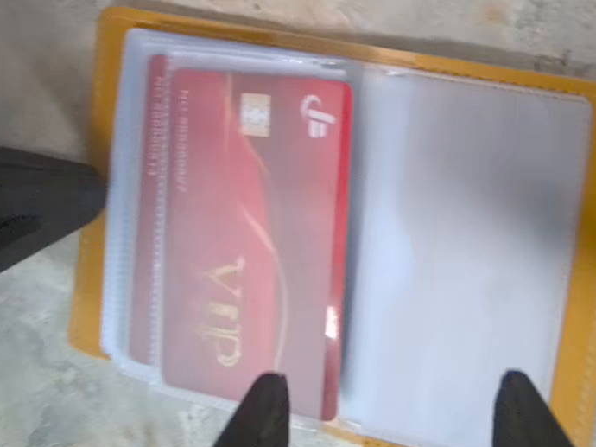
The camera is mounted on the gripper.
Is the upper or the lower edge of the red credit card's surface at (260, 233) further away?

Lower.

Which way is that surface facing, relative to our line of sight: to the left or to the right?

Left.

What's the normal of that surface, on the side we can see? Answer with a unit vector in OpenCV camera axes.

x=-0.34, y=0.26, z=-0.90

